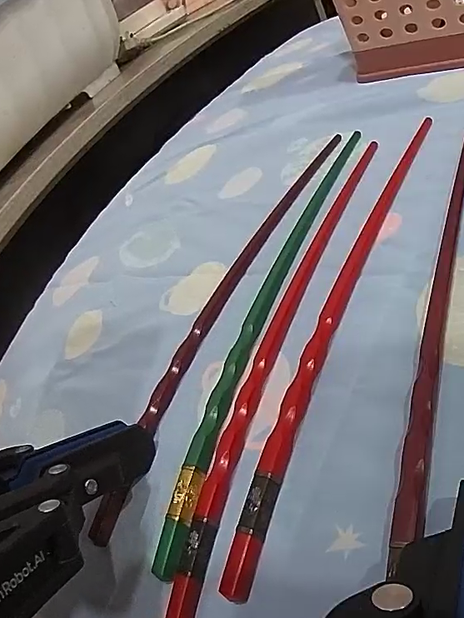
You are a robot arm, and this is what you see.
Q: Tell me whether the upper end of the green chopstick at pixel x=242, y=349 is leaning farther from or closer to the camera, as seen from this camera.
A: Farther
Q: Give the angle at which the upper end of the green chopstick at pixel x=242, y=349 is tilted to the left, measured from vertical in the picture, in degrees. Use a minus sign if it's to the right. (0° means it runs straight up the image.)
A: -24
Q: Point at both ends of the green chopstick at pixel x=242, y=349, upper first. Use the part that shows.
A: x=358, y=132 and x=162, y=580
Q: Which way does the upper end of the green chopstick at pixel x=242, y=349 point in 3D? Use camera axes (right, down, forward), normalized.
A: [0.40, -0.76, 0.51]
